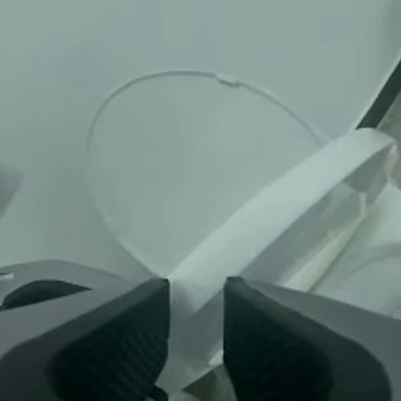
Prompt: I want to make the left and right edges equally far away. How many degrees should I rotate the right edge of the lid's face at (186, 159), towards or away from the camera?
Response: Turn it 4 deg towards the camera.

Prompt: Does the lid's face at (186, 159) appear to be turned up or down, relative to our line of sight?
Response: Down.

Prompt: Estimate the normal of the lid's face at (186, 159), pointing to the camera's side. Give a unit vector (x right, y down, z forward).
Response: x=0.12, y=0.39, z=-0.91

